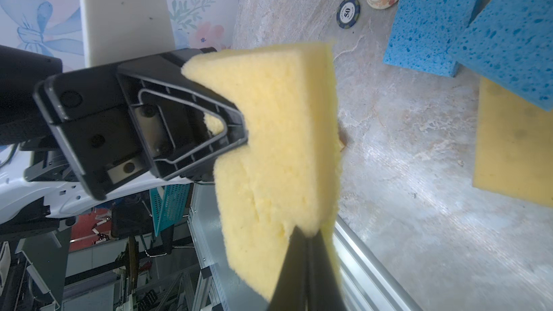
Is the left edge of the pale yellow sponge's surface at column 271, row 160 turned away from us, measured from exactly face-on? yes
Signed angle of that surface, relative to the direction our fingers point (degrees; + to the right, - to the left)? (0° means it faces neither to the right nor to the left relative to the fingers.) -35
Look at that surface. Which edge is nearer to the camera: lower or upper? the upper edge
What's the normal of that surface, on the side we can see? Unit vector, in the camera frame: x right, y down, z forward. [-0.66, 0.31, -0.69]
